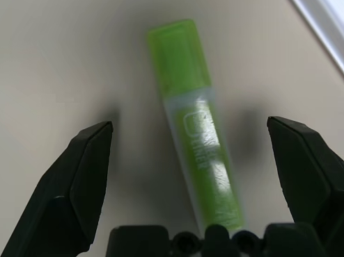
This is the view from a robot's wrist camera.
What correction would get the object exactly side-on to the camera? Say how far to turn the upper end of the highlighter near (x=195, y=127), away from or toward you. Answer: Turn it away from me by 6 deg
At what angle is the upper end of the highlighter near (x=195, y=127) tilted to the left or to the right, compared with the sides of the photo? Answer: Left by 15 deg
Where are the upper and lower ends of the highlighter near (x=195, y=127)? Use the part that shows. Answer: (x=168, y=24) and (x=223, y=235)
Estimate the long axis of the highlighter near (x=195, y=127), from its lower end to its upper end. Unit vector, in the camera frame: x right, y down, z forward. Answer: (-0.25, -0.96, -0.07)
